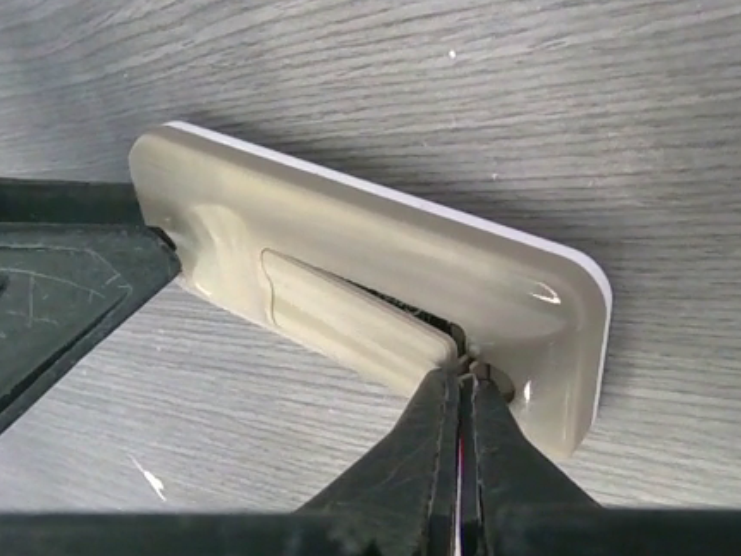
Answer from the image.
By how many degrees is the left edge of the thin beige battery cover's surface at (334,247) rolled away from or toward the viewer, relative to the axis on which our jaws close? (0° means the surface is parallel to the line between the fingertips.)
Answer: away by 33 deg
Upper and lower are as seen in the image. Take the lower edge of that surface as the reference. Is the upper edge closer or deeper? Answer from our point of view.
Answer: closer
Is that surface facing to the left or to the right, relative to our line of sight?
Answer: left
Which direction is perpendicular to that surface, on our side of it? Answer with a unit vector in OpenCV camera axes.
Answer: [-0.65, 0.30, -0.70]
